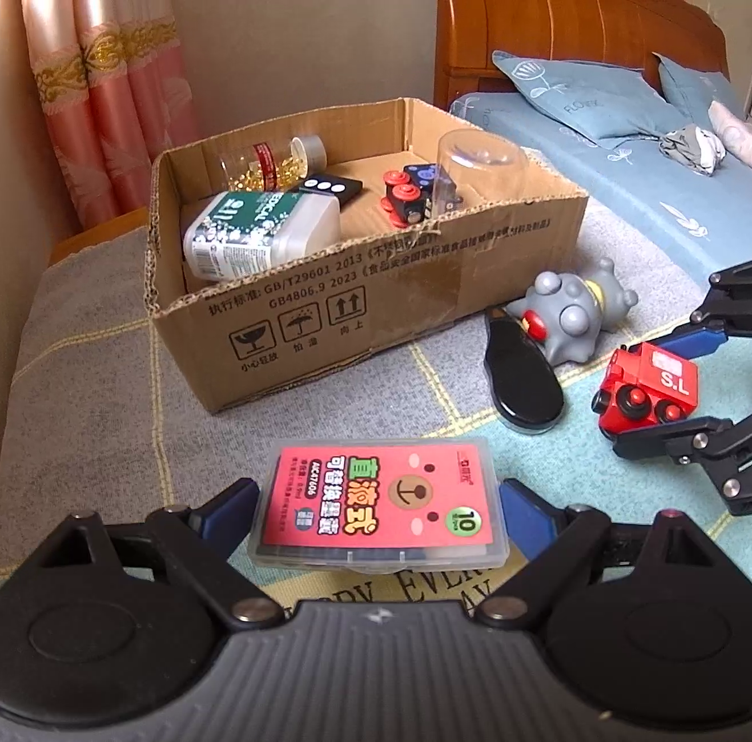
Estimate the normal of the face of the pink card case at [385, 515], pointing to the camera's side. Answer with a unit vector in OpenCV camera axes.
(-0.02, -0.69, -0.72)

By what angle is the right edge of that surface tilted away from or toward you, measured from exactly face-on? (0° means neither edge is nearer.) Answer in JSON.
{"direction": "none", "degrees": 0}

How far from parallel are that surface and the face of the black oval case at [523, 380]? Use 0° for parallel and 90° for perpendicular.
4 degrees.

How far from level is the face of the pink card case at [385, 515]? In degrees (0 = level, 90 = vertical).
6 degrees.

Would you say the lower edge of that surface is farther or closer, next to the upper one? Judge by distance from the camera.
Closer.

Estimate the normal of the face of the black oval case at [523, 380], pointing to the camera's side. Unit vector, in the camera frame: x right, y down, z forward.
(-0.02, -0.63, -0.77)

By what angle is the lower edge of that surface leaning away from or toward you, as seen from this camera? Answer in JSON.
{"direction": "toward", "degrees": 39}

